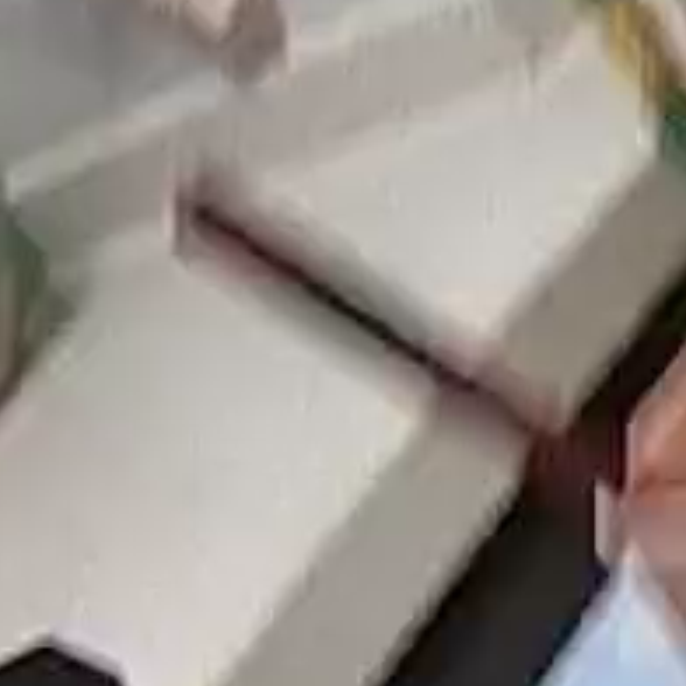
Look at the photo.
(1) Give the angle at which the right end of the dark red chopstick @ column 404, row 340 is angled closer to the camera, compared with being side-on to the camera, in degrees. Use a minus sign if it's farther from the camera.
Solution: -13
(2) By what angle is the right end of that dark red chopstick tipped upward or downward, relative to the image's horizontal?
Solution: down by 34°
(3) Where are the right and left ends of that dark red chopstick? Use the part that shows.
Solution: column 629, row 491 and column 183, row 188
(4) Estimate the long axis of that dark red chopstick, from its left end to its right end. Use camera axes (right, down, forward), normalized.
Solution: (0.82, 0.54, 0.20)
